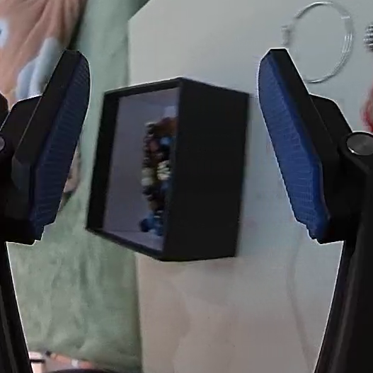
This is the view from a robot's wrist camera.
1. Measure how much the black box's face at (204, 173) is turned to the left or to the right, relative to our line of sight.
40° to the right
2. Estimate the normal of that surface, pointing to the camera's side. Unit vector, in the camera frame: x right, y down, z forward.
(0.60, 0.08, -0.79)
